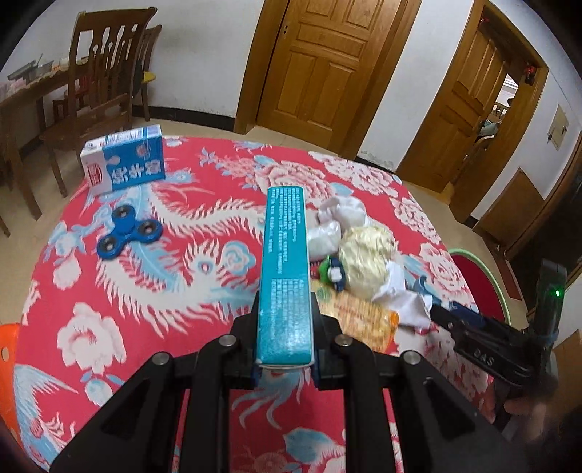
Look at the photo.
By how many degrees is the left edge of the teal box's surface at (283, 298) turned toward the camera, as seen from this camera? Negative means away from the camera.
-3
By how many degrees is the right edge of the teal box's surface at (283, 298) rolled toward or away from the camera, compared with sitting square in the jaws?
2 deg toward
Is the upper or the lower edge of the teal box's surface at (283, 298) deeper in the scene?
upper
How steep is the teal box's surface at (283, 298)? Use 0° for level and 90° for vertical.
17 deg
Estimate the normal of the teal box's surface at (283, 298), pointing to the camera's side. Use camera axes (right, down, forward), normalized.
(-0.02, -0.60, -0.80)
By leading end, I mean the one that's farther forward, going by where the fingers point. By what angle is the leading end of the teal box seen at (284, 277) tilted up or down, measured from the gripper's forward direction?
38 deg up
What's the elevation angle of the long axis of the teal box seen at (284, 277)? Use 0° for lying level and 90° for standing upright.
5 deg
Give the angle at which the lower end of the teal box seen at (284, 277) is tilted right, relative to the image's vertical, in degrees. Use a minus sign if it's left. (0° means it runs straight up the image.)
1
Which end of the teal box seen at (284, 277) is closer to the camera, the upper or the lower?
lower
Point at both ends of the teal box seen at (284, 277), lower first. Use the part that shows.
(286, 369) and (282, 186)
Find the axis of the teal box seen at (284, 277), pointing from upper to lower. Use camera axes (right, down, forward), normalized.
(0.03, 0.80, -0.61)
